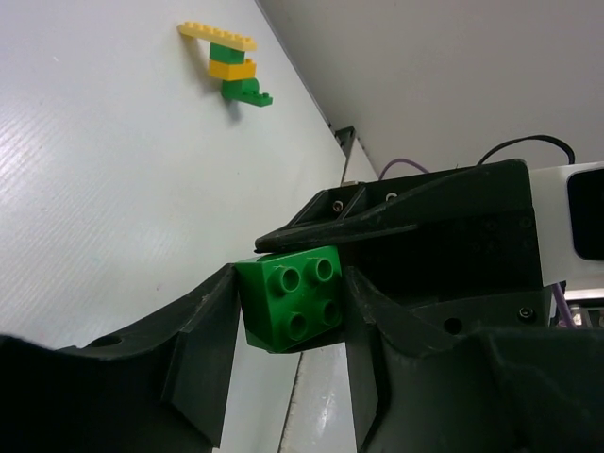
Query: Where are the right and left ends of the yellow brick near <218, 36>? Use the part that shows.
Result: <256, 47> and <178, 25>
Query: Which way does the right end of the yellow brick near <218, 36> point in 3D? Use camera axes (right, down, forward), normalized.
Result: [0.93, 0.33, -0.14]
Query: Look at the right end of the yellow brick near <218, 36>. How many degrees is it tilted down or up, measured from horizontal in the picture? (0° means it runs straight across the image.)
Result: 16° down
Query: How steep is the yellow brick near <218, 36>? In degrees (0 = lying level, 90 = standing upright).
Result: 52°
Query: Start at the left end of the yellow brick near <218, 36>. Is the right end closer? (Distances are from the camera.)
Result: yes
